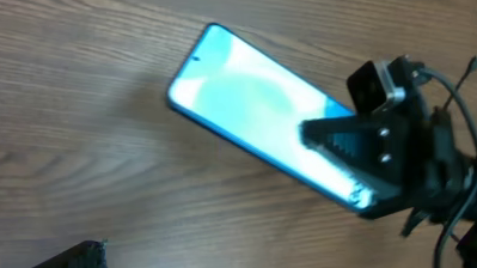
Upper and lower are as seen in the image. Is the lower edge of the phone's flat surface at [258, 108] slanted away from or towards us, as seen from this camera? towards us
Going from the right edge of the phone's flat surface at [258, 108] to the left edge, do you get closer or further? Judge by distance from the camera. closer
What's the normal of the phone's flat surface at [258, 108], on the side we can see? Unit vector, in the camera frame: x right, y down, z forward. (0.37, -0.29, -0.88)
